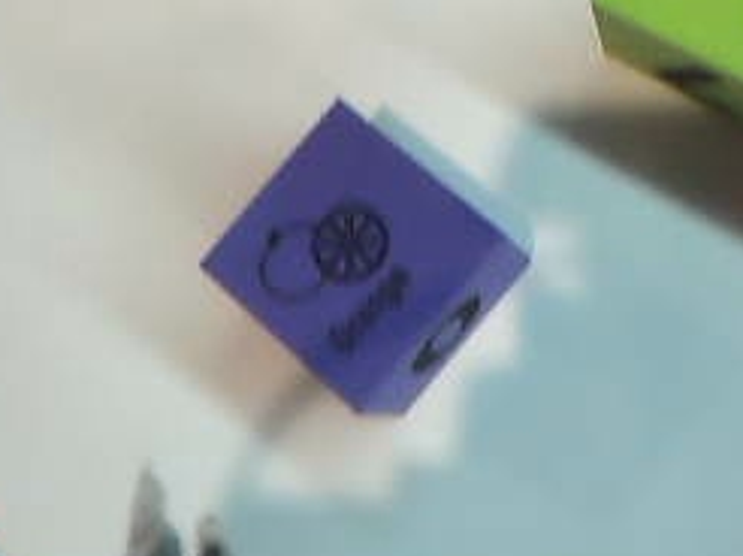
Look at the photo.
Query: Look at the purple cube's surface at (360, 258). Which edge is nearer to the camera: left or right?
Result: right
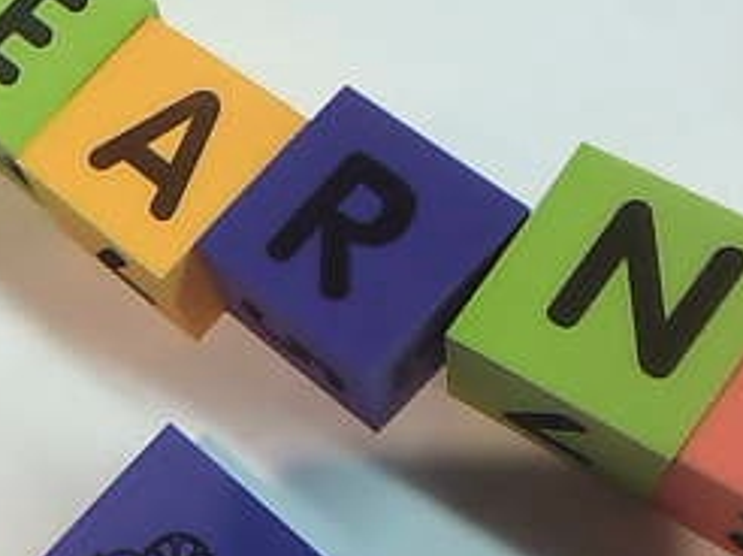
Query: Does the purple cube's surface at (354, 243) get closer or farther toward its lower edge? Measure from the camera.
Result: closer
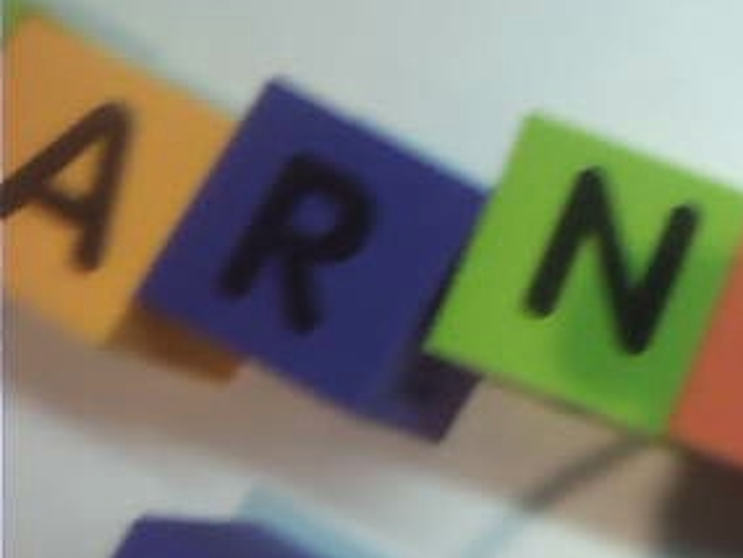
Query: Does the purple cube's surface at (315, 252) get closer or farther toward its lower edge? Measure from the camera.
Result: closer
